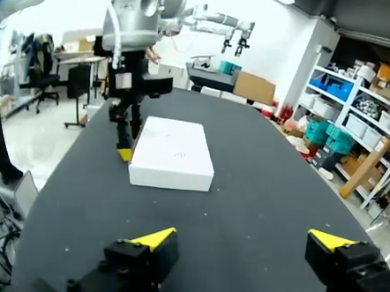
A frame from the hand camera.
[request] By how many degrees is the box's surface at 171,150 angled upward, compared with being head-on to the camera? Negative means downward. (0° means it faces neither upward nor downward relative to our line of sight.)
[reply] 56
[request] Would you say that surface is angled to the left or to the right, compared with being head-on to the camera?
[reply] right
